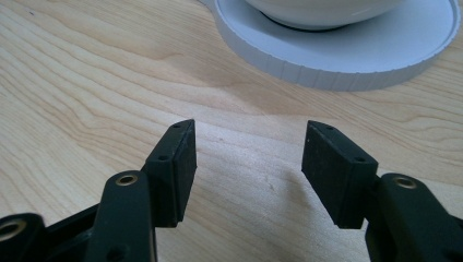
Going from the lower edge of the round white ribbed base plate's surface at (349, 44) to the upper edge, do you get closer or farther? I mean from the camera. farther
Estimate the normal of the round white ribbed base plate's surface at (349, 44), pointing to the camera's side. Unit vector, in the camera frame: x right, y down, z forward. (-0.02, -0.52, -0.85)
